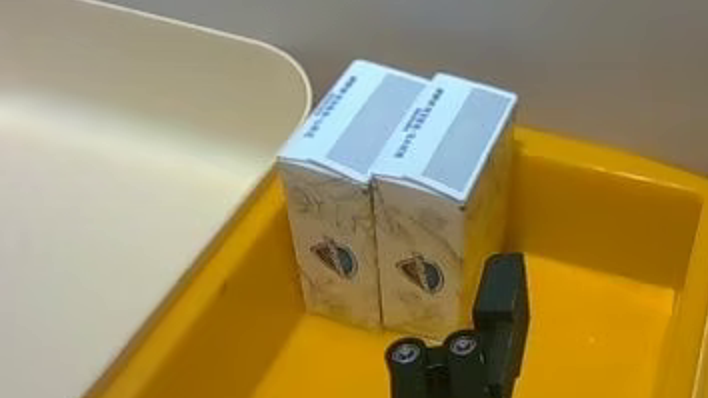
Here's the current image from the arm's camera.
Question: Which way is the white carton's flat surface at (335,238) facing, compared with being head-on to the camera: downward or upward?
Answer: Down.

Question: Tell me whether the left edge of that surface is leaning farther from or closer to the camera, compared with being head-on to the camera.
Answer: Farther.

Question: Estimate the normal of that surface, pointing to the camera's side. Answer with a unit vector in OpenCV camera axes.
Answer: [-0.42, 0.70, -0.58]

